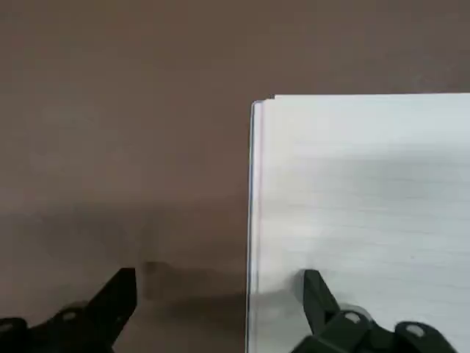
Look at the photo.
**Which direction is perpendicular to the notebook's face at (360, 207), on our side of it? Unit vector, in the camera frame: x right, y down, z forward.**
(-0.12, 0.03, -0.99)

